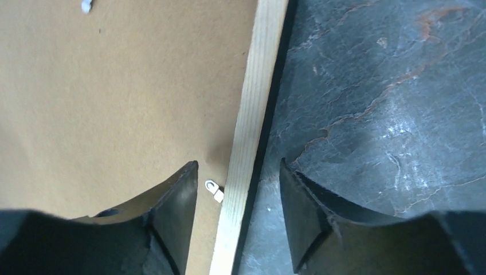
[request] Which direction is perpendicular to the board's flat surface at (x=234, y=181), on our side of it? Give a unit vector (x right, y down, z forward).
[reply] (-0.31, 0.28, -0.91)
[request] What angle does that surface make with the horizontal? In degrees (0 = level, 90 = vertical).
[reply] 4°
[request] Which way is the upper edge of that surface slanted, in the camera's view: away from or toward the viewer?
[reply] Toward
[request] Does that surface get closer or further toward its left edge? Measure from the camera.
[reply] Further
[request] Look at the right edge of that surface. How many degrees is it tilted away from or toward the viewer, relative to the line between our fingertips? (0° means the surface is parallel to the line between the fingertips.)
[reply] 18° toward
